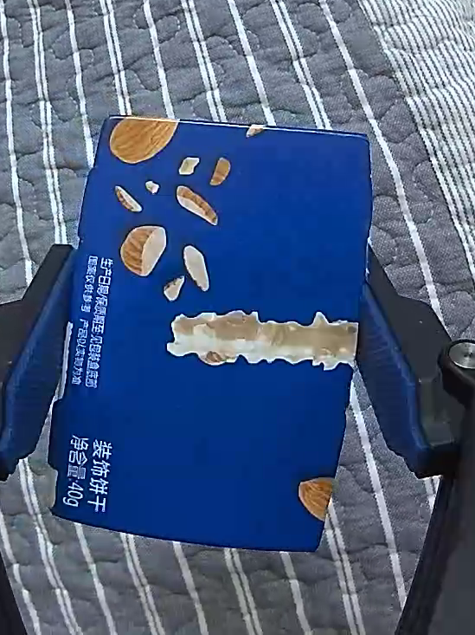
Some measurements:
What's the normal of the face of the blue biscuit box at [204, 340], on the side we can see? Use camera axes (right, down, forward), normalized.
(0.00, -0.05, -1.00)

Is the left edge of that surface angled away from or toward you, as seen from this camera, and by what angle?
4 degrees away from me

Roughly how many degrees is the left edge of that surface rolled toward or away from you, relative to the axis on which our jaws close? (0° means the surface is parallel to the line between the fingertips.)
3 degrees away from me

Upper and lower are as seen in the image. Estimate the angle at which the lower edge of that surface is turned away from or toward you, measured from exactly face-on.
0 degrees

